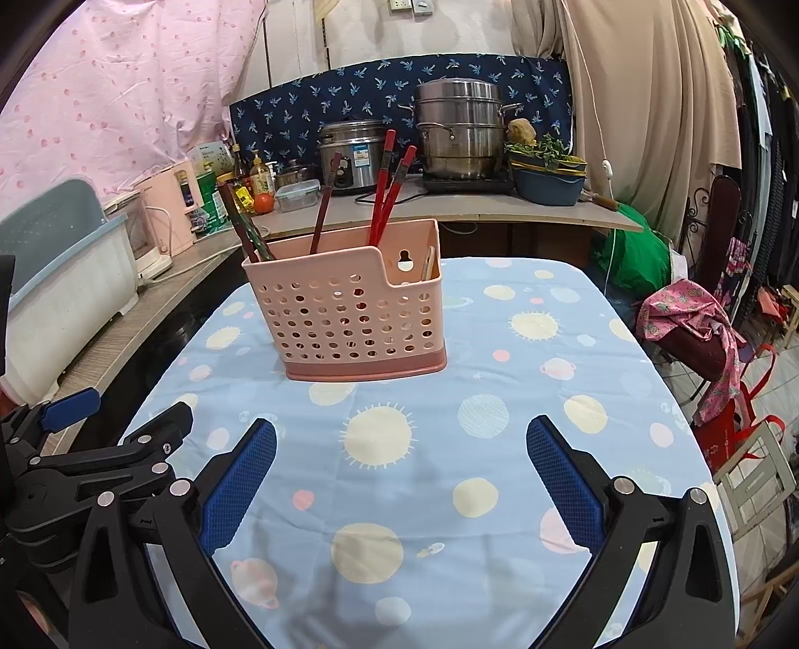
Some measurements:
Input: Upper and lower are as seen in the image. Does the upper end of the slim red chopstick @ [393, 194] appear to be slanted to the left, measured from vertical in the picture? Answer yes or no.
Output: No.
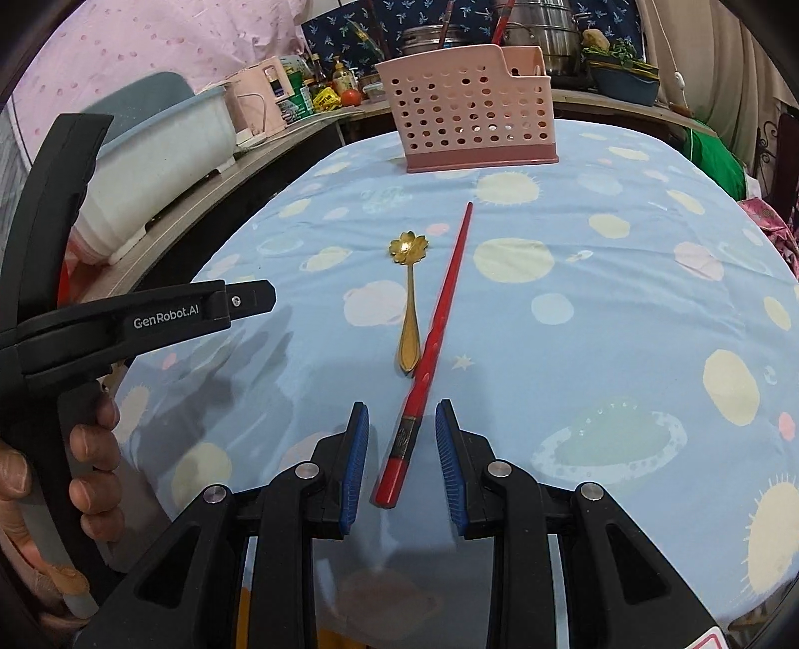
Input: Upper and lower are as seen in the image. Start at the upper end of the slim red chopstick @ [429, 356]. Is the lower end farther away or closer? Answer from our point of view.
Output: Closer.
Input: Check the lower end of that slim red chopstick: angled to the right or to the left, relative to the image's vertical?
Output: Left.
